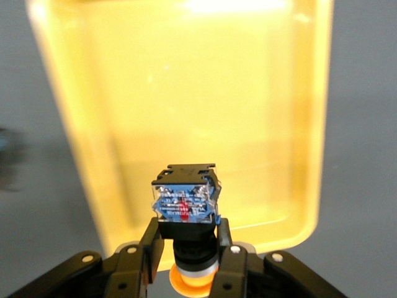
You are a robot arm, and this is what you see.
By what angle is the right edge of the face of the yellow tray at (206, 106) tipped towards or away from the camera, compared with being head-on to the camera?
Away by 8 deg
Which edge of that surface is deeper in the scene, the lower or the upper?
Lower
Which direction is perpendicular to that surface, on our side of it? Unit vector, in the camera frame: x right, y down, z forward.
x=0.11, y=0.33, z=-0.94
